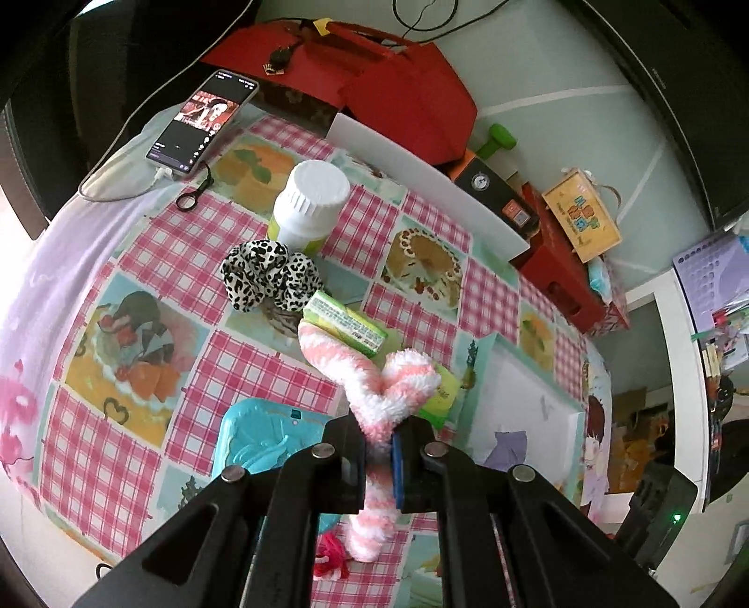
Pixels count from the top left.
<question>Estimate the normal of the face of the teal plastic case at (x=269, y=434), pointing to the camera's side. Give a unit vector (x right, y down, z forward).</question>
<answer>[0.42, -0.46, -0.78]</answer>
